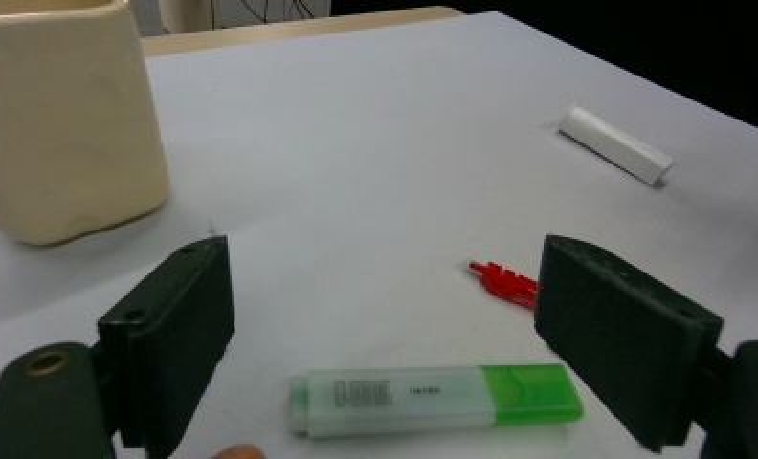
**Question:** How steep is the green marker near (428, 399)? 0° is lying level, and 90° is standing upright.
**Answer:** 3 degrees

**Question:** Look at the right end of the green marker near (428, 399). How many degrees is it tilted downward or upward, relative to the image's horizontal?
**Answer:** 3 degrees up

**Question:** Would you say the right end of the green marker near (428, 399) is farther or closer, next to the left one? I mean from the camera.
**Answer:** farther

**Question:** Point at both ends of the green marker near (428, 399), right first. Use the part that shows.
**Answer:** (578, 391) and (290, 406)

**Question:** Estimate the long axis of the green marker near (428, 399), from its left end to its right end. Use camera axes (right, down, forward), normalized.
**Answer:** (0.98, 0.00, 0.18)

